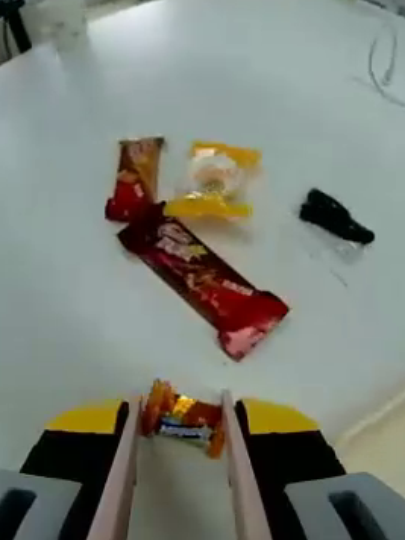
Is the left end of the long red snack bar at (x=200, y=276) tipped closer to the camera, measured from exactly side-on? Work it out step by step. Ends: left (x=134, y=216); right (x=267, y=336)
Axis, right to left (right, down, forward): x=-0.70, y=-0.63, z=0.33
Result: No.
